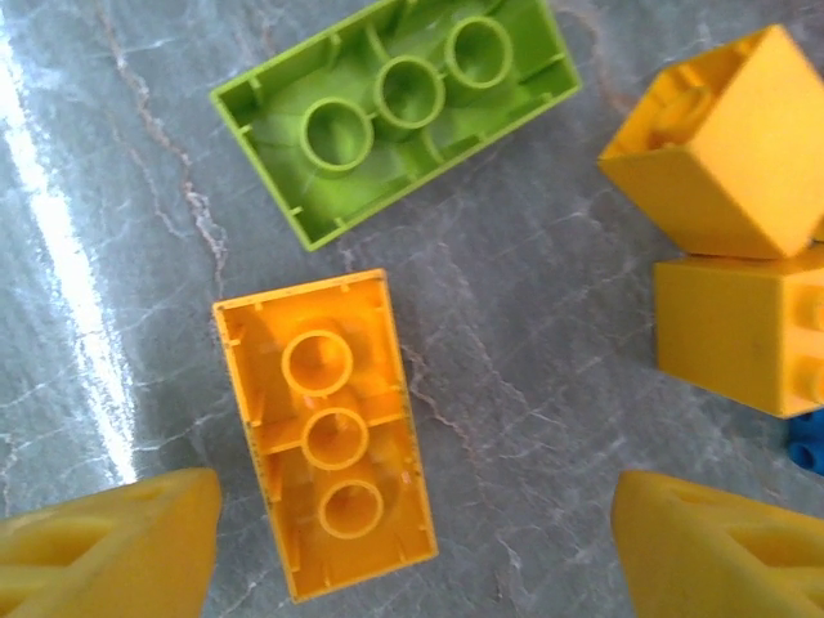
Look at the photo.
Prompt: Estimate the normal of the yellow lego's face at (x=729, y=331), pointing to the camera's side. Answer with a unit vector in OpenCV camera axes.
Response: x=-0.96, y=0.20, z=-0.21

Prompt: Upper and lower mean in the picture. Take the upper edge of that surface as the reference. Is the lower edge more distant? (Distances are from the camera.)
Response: yes

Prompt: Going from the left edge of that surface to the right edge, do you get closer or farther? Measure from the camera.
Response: closer

